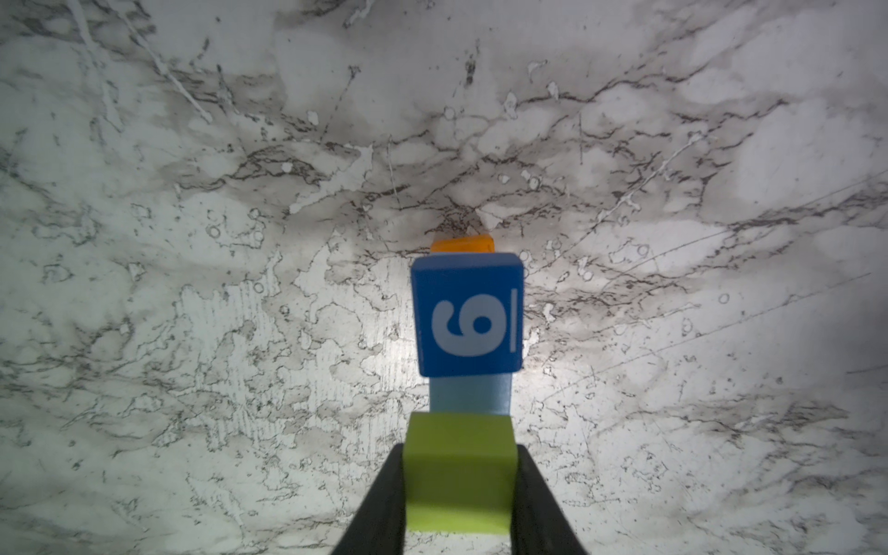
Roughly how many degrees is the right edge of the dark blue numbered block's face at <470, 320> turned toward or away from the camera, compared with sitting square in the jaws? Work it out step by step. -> Normal (right, down, forward): [-0.03, 0.27, -0.96]
Line between the fingertips: [1.00, 0.00, -0.03]
Result: 0 degrees
